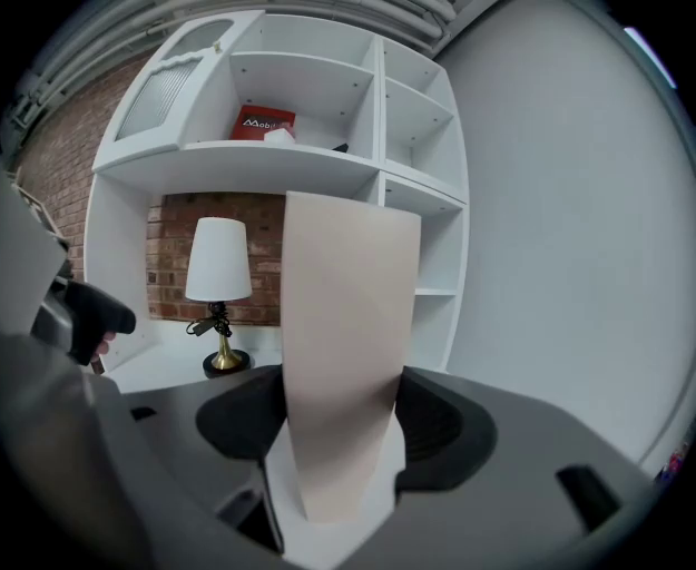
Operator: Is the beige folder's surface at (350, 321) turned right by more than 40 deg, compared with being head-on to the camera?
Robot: no
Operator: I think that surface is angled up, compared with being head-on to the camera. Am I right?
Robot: no
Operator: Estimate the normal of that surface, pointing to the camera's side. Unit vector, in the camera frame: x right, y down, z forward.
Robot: (0.29, 0.11, -0.95)
